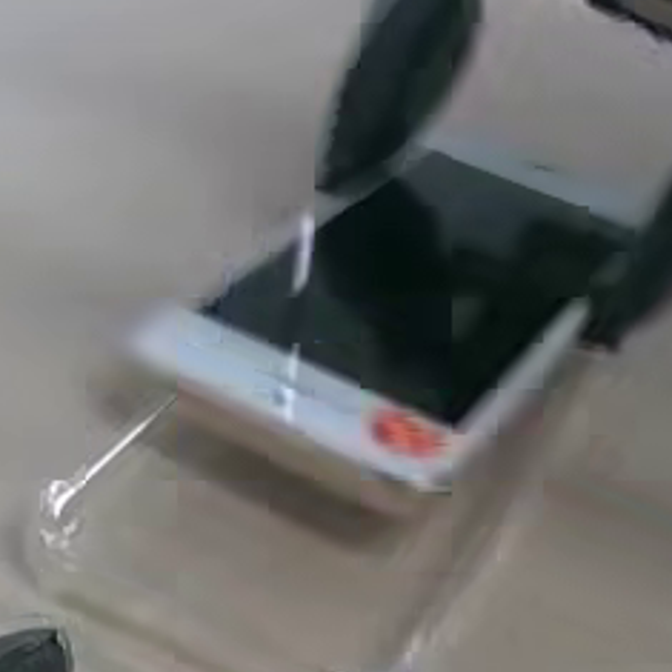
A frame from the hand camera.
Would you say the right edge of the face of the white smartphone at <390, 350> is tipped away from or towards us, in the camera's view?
away
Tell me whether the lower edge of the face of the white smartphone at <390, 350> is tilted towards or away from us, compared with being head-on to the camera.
towards
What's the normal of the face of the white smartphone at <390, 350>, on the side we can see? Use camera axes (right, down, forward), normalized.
(0.12, -0.83, -0.54)
